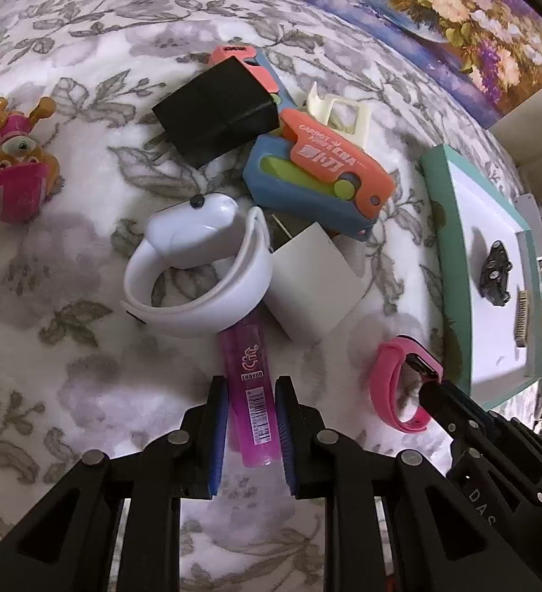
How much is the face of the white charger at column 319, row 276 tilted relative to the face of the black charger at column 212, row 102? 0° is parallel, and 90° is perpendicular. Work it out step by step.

Normal (right, down, forward): x=0.36, y=-0.21, z=-0.91
Other normal: x=-0.11, y=0.14, z=-0.98
Result: 34°.

